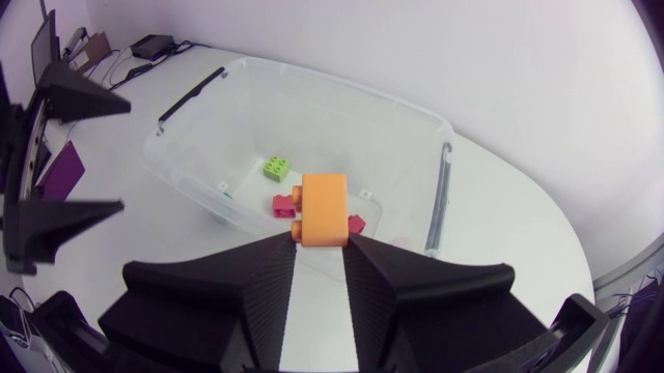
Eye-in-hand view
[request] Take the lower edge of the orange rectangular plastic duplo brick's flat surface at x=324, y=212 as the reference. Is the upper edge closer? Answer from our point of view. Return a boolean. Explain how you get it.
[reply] Normal (right, down, forward): [0.05, -0.33, -0.94]
Result: False
